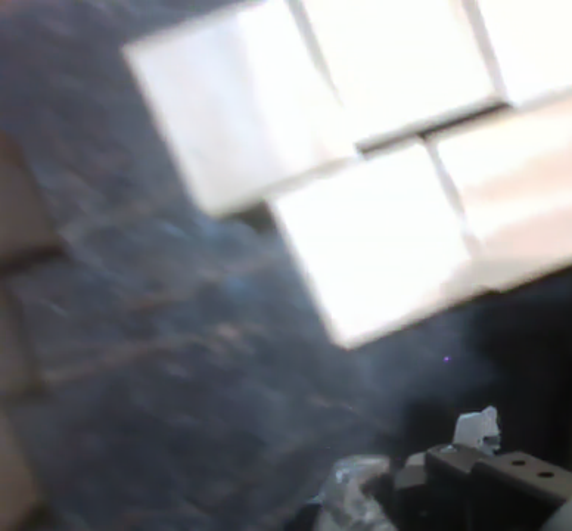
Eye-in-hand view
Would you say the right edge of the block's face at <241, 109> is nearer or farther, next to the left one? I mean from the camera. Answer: Nearer.
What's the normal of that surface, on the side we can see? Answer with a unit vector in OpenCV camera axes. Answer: (-0.17, 0.05, -0.98)
